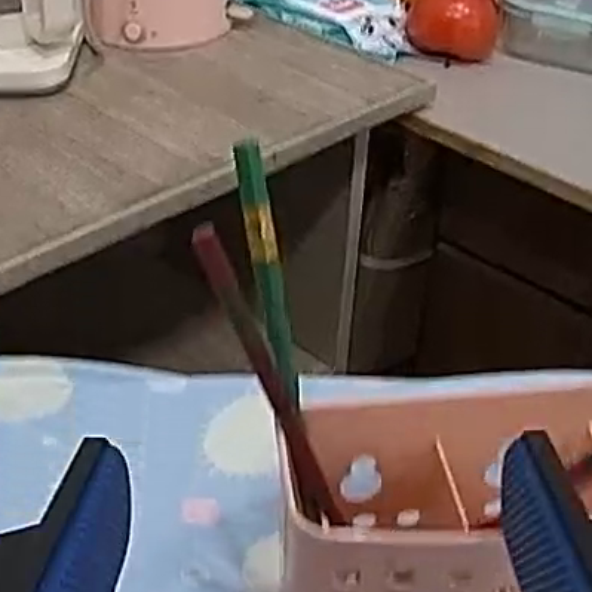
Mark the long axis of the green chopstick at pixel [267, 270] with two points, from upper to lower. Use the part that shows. [244, 139] and [292, 402]
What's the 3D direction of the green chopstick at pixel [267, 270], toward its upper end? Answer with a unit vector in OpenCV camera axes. (-0.16, -0.93, -0.34)
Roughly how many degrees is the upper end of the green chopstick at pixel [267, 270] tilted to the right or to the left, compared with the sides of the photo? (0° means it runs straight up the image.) left by 10°
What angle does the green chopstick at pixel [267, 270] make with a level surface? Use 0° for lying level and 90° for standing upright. 68°
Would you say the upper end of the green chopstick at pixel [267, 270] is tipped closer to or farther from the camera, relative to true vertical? farther
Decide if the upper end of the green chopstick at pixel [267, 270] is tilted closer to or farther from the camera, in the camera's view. closer
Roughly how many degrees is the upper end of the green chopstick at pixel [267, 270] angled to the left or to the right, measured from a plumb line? left by 12°
